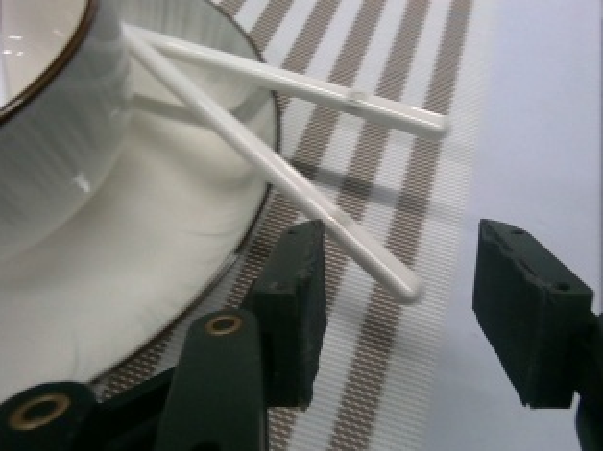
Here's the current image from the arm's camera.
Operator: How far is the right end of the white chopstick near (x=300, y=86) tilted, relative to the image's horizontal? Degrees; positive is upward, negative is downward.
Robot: -17
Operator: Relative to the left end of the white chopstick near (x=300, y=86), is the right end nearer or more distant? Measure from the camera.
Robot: Nearer
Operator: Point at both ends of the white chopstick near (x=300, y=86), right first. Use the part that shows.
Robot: (x=448, y=132) and (x=126, y=32)
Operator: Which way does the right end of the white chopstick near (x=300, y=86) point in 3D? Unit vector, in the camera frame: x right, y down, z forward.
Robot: x=0.90, y=0.33, z=-0.28
